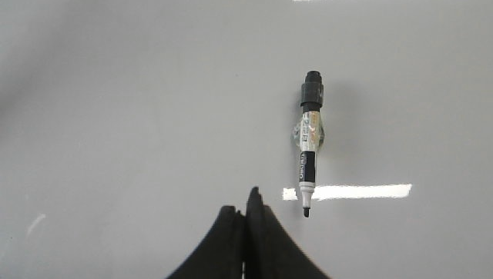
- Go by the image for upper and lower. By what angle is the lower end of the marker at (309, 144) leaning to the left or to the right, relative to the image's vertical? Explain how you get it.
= Ends: lower (305, 217); upper (314, 71)
Result: left by 4°
